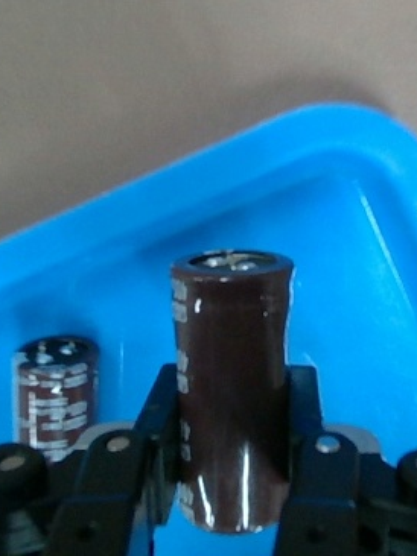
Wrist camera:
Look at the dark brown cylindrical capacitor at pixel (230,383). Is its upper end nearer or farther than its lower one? Nearer.
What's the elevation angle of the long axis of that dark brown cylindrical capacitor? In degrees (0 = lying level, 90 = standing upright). 7 degrees.
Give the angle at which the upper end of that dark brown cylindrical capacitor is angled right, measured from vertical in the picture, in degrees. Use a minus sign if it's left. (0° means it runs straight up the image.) -1
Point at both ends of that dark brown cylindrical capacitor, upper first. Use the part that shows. (229,251) and (232,533)
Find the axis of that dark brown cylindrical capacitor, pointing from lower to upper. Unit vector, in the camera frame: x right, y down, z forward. (-0.02, -0.98, -0.19)
